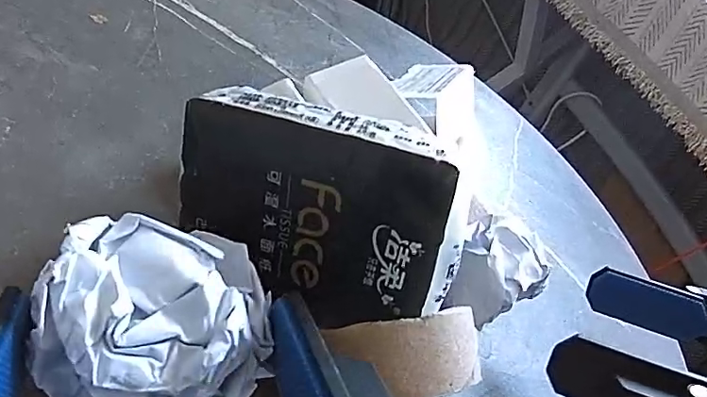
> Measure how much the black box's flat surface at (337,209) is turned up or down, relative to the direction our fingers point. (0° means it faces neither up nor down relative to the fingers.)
down by 2°
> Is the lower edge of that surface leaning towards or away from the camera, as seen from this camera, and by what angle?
away by 20°
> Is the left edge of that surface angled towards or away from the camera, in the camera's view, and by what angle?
away by 19°
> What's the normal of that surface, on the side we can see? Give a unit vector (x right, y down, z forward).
x=-0.29, y=0.30, z=-0.91
